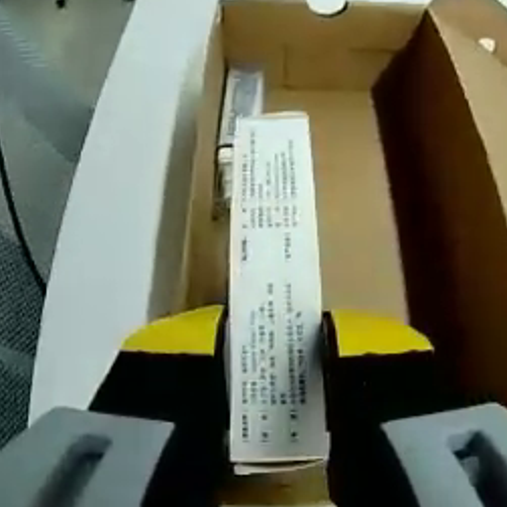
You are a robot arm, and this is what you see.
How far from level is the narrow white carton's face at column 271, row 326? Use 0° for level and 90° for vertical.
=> 3 degrees
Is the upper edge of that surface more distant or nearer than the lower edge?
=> more distant
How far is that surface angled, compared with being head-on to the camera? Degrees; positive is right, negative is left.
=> -2
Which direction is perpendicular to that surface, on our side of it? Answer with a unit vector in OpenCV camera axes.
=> x=-0.06, y=-0.35, z=-0.94
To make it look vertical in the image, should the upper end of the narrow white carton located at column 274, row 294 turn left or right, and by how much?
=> 0 degrees
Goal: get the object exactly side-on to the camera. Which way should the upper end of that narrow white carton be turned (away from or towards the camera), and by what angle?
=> turn it towards the camera by 17 degrees
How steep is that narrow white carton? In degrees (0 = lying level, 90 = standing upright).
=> 1 degree
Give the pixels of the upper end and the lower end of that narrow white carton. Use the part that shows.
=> column 274, row 114 and column 273, row 471
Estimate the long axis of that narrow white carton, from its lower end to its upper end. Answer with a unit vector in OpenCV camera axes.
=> x=0.03, y=-0.94, z=0.34
